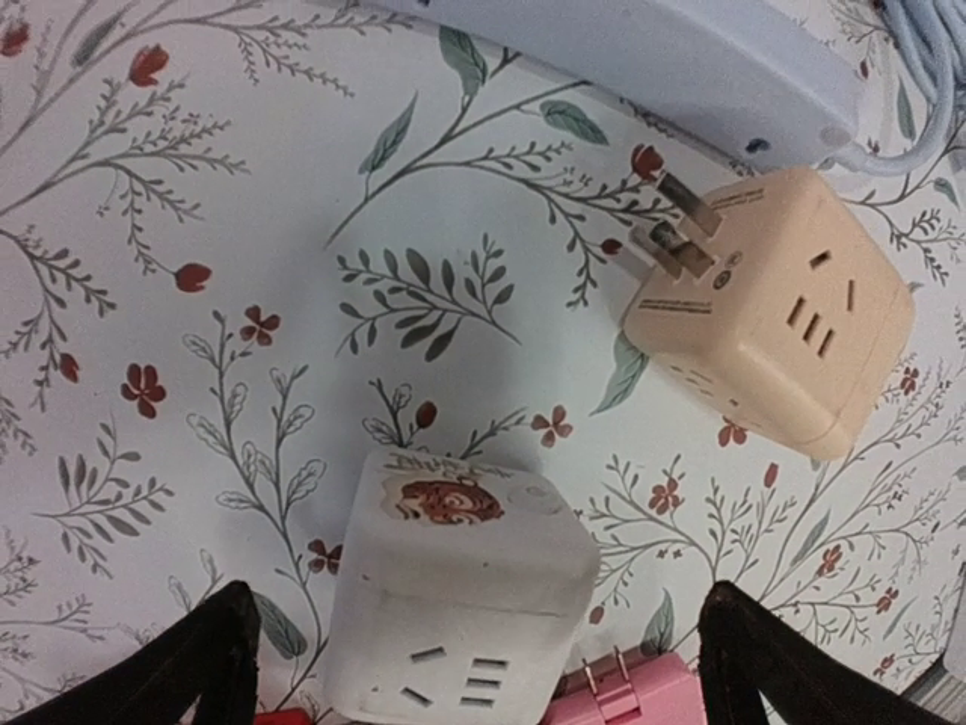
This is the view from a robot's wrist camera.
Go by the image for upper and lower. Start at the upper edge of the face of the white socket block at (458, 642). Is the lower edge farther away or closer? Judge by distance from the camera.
Farther away
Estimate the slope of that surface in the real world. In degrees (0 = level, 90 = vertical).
1 degree
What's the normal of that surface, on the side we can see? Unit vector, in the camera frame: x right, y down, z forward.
[0.13, 0.15, -0.98]
